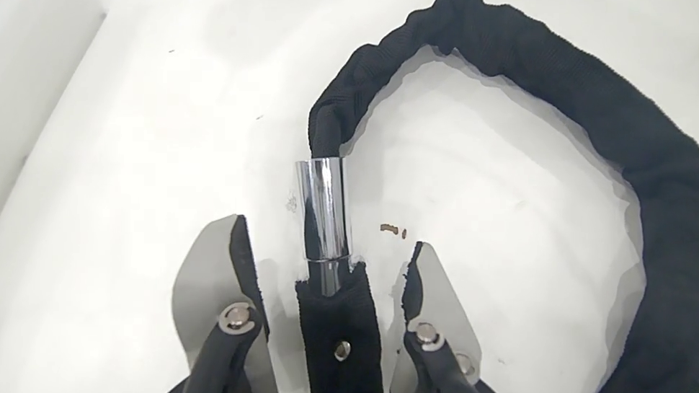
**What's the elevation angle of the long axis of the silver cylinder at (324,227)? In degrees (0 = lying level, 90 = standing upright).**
24°.

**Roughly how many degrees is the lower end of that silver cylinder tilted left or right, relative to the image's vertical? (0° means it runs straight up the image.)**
Right by 5°.

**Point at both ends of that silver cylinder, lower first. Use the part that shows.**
(330,295) and (318,158)

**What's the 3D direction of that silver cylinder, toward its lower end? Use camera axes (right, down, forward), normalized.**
x=0.08, y=1.00, z=-0.05

